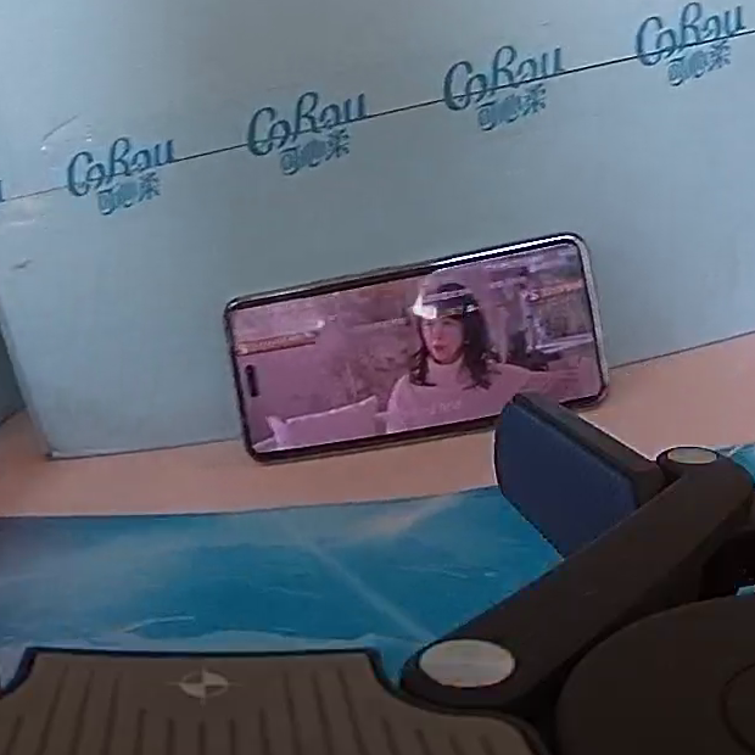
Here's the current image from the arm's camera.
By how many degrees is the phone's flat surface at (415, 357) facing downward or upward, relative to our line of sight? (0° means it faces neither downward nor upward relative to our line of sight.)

4 deg downward.

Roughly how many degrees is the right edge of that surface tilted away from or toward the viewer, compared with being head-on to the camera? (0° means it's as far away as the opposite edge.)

5 deg toward the viewer.

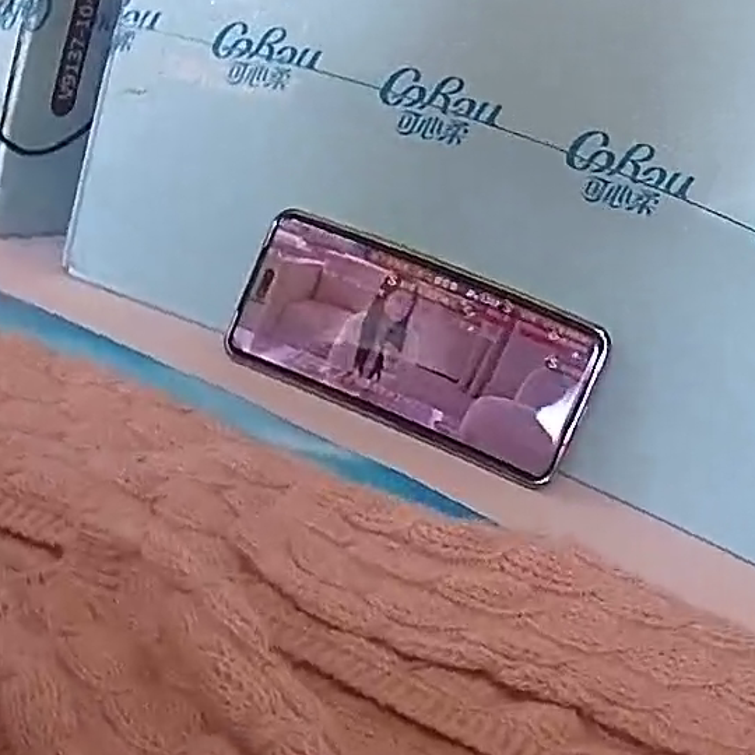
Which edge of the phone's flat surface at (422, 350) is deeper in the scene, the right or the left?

The left edge.

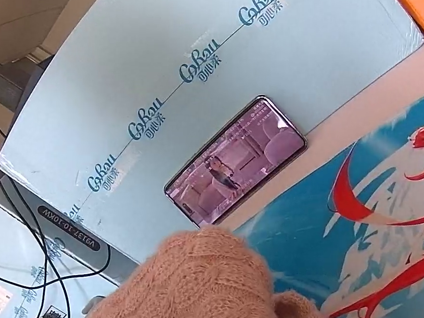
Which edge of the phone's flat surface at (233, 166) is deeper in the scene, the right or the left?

The left edge.

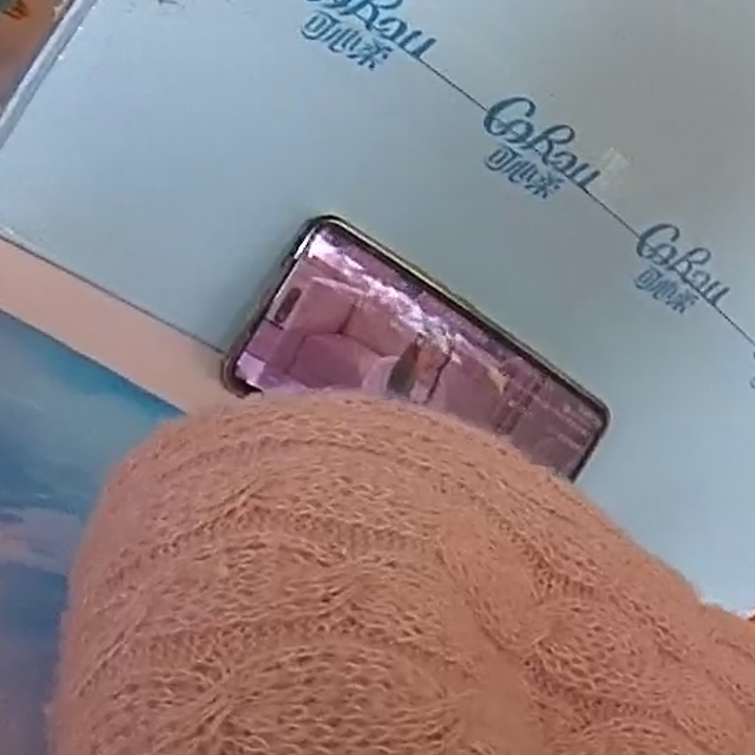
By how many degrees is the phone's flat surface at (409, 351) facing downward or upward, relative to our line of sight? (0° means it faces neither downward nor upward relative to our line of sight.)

11 deg downward.

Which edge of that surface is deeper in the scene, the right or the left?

The right edge.

